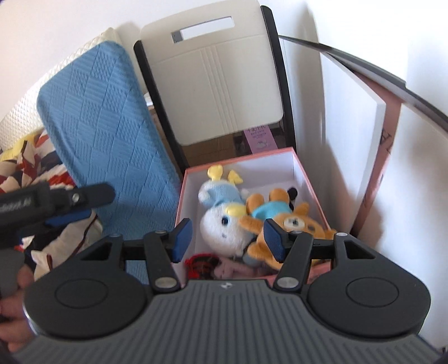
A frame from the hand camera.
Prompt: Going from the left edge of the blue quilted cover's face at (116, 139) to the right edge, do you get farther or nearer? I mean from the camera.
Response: nearer

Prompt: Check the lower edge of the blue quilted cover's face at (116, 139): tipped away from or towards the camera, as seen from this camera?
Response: away from the camera

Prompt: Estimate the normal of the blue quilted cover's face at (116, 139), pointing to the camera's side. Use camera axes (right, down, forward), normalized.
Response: [-0.10, 0.63, -0.77]

